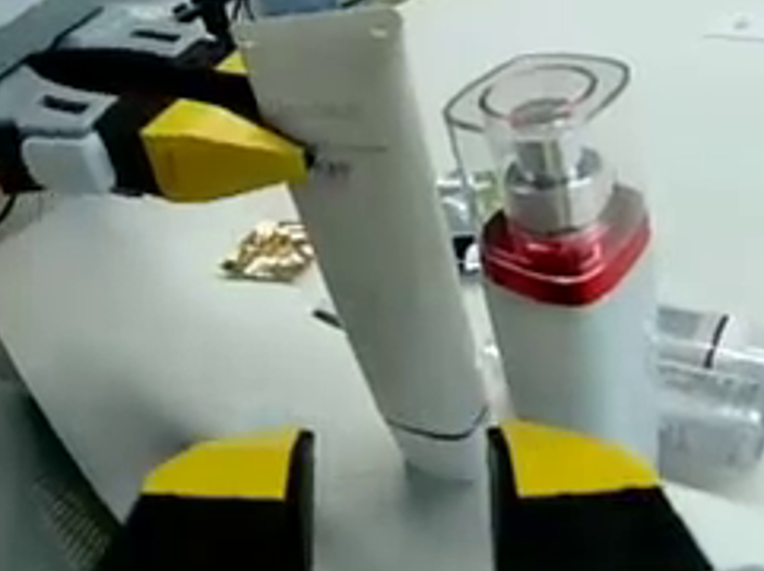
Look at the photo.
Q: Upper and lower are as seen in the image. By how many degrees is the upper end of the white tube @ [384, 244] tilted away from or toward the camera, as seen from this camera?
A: 34 deg toward.
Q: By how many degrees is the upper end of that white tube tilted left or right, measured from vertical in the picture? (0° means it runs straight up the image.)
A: 18 deg left.
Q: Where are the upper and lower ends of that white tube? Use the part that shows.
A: [311, 3] and [462, 481]
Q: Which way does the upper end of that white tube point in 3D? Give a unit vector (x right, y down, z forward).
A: [-0.26, -0.80, -0.54]
